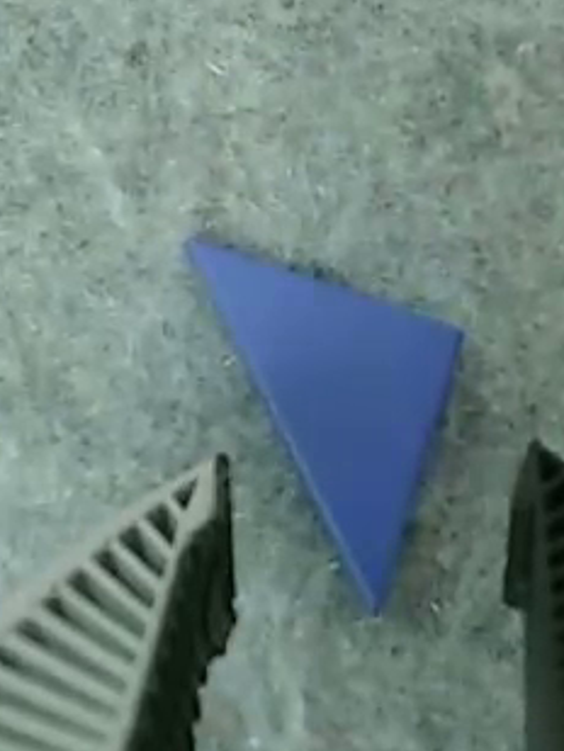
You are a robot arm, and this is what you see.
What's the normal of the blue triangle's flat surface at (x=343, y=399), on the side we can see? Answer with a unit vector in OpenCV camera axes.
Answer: x=0.04, y=-0.18, z=-0.98
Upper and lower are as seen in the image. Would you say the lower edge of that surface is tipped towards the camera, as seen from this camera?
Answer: yes
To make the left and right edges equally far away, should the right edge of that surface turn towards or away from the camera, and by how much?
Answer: turn it 6° towards the camera
